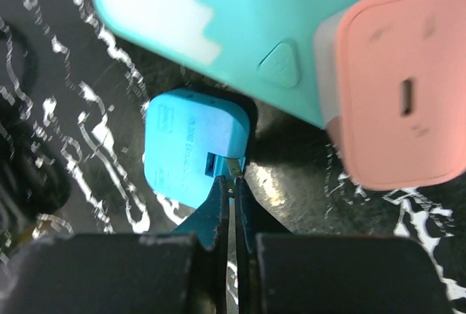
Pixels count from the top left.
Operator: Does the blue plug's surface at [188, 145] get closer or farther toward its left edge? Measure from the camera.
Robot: farther
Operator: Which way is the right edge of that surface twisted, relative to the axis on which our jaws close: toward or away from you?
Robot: toward
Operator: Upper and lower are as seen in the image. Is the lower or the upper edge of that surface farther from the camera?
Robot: lower
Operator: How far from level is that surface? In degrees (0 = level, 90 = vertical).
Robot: 1°
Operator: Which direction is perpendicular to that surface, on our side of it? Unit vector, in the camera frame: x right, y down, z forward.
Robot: x=-0.33, y=0.38, z=-0.87
